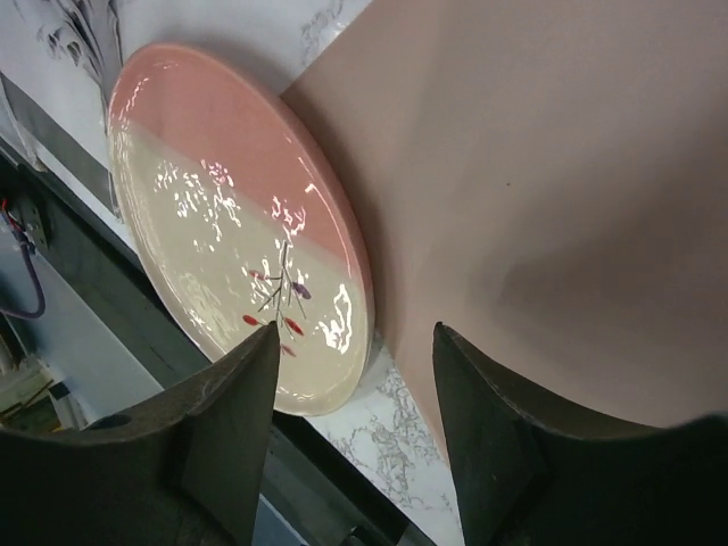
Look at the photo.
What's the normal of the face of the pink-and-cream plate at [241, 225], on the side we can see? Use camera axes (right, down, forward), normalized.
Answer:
[-0.62, 0.42, -0.66]
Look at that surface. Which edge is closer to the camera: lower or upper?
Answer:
Upper
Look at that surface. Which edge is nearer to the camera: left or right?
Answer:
Right
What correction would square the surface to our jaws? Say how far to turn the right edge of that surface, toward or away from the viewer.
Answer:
Turn it away from the viewer by 39 degrees
